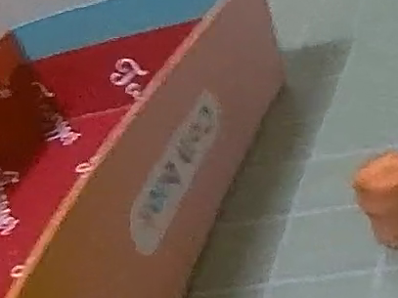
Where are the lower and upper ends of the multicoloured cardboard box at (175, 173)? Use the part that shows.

(135, 249) and (219, 98)

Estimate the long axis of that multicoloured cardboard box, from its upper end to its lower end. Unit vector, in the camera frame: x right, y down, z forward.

(-0.35, 0.56, -0.75)

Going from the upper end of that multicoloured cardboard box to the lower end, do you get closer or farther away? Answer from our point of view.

Closer

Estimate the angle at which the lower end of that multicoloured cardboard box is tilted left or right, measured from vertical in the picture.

Left by 29 deg

